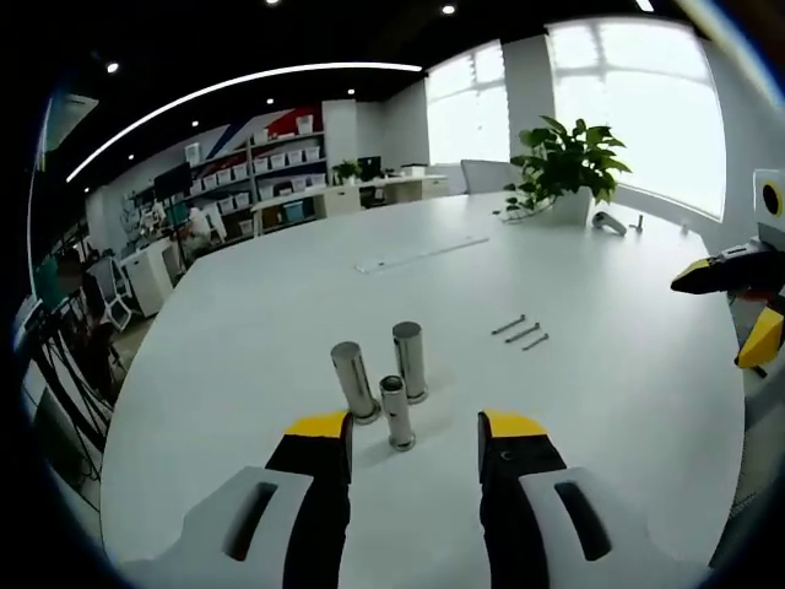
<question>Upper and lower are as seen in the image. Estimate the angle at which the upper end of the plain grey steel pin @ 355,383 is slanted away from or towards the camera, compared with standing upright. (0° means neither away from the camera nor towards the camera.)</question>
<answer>3 degrees away</answer>
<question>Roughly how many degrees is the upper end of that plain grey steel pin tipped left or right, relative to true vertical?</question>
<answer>1 degree left</answer>
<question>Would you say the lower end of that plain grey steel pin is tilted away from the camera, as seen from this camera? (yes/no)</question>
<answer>Yes</answer>
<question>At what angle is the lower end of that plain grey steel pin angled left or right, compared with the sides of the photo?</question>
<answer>18 degrees right</answer>
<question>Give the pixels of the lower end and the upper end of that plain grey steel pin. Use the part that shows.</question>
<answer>369,423 and 342,342</answer>
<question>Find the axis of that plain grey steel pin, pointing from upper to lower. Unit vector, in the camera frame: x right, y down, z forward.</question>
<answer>x=0.13, y=0.89, z=0.43</answer>
